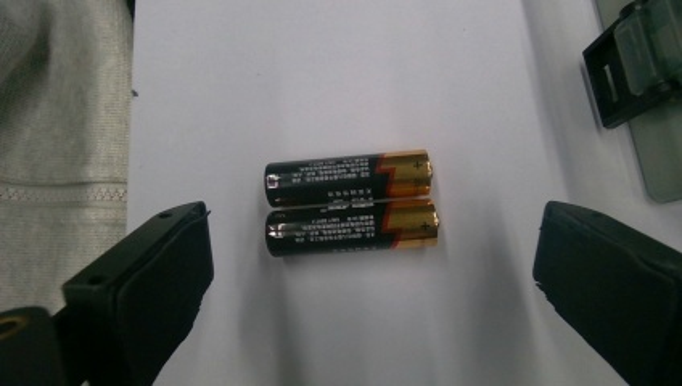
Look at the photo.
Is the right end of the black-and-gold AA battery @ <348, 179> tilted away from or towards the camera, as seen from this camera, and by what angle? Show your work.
Ends: right <432, 173>; left <265, 186>
Axis, left to right (right, down, forward): (1.00, -0.07, -0.06)
Result: towards the camera by 2 degrees

